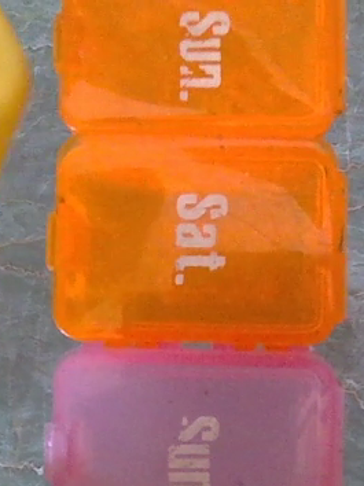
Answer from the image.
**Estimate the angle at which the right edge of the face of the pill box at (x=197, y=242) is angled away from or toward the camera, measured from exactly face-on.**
toward the camera by 5 degrees

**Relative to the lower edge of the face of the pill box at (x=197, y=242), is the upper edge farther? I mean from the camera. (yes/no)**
yes

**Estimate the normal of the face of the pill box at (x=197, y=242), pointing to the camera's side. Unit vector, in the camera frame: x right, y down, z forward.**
[-0.11, -0.16, -0.98]

